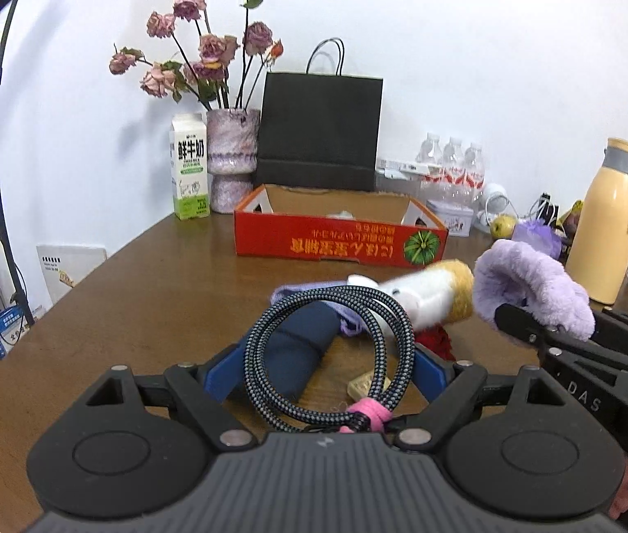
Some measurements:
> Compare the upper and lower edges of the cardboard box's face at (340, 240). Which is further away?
the lower edge
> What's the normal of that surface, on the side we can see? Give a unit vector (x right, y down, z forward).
(-0.04, 0.46, -0.89)
